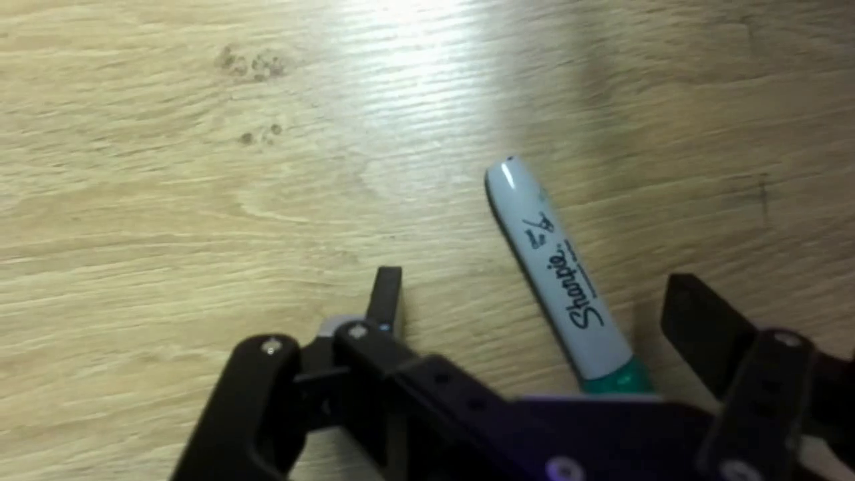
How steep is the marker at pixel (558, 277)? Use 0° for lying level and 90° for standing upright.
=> 4 deg.
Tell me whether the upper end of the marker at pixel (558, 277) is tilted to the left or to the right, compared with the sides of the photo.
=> To the left.
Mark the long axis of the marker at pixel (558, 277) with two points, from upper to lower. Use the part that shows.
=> (495, 163) and (628, 402)
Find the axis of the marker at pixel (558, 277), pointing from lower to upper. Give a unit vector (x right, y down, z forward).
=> x=-0.48, y=-0.88, z=0.03
